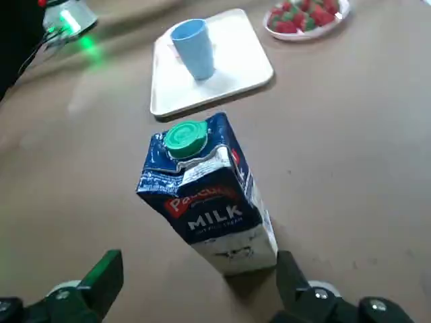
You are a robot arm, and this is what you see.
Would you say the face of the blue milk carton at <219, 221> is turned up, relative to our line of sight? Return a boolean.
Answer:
false
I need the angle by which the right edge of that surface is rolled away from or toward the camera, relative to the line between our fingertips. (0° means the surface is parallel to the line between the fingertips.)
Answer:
away by 8°
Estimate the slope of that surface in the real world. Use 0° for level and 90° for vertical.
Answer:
89°
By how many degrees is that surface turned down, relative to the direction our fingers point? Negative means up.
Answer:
41
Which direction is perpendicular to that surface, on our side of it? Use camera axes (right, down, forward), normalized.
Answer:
(0.14, 0.73, -0.67)
